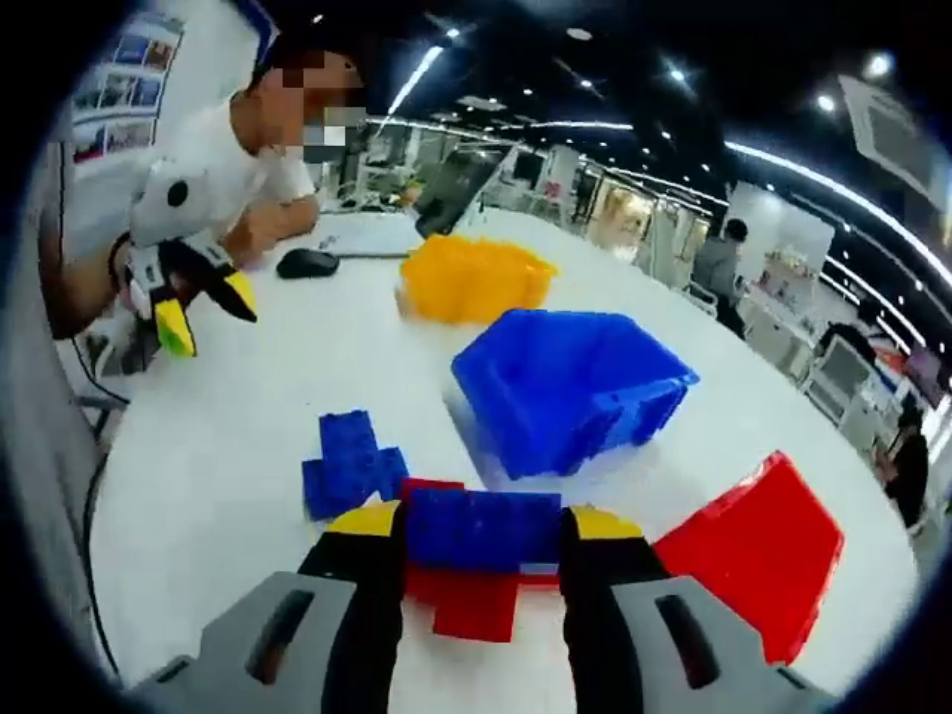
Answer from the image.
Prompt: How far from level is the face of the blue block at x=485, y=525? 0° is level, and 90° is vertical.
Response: 25°

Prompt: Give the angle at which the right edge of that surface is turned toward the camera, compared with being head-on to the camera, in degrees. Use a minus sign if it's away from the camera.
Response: 0

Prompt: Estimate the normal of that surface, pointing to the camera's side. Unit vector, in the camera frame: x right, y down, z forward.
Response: (-0.03, -0.56, -0.83)

